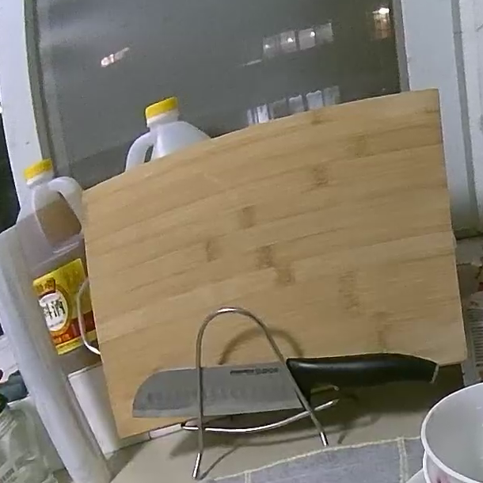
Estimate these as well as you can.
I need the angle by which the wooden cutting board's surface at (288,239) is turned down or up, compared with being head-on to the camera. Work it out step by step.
Normal (right, down, forward): (-0.33, -0.09, -0.94)
Result: 5 degrees up
